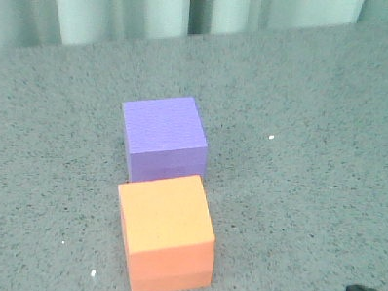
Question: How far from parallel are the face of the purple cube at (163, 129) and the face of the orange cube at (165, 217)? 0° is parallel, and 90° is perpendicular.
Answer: 1 deg

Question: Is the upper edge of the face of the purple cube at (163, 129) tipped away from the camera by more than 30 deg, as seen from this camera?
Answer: yep

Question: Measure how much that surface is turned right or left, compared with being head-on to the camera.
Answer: 2 deg right

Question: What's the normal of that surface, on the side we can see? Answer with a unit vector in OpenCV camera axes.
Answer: x=0.07, y=-0.71, z=-0.70

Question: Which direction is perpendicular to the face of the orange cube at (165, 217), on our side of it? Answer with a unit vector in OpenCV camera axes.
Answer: x=0.06, y=-0.72, z=-0.69

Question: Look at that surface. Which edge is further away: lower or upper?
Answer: the upper edge

